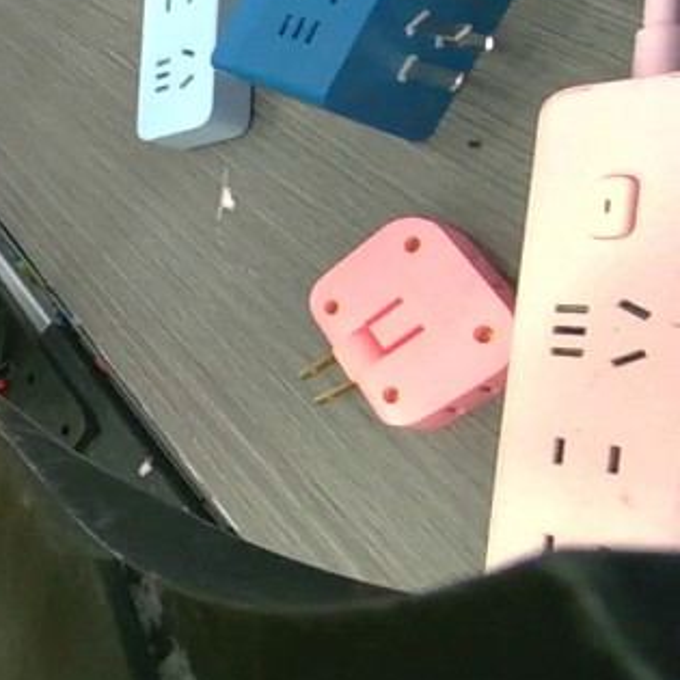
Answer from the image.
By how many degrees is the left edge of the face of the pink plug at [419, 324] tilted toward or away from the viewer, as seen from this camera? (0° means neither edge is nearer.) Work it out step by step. Normal (right, down, forward): [-0.56, -0.13, -0.82]
Result: away by 31°
